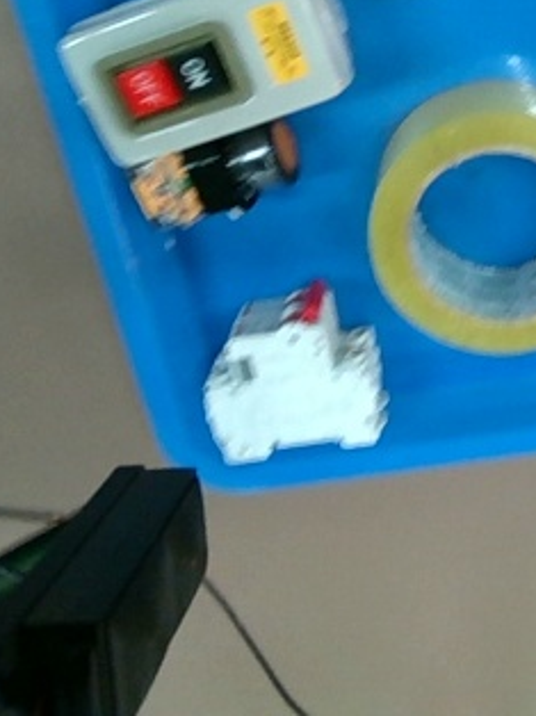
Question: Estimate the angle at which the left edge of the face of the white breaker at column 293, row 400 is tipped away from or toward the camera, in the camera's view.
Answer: 7° away from the camera

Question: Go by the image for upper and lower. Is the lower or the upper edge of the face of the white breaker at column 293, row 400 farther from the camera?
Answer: the lower edge

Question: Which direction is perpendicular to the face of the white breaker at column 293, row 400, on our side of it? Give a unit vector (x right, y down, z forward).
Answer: [-0.13, 0.48, -0.87]

